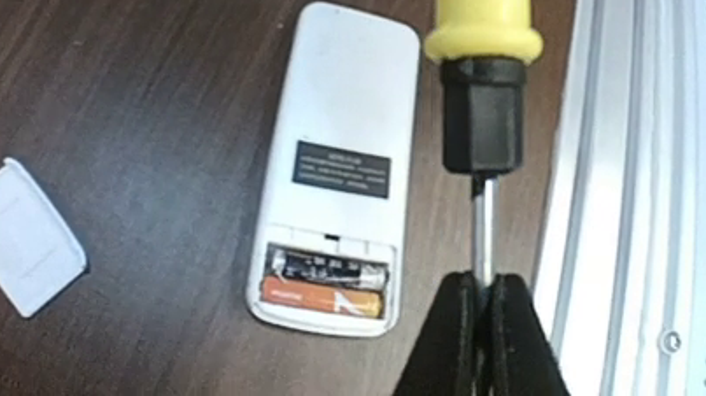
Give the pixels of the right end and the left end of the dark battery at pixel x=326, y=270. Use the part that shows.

x=386, y=278 and x=266, y=260

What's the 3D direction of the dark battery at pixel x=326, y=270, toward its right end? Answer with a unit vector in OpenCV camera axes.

x=0.97, y=0.16, z=0.20

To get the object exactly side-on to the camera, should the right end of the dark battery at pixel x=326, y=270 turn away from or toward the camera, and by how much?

turn it toward the camera by 10 deg

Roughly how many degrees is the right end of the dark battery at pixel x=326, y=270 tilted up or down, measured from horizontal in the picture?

down by 9 deg

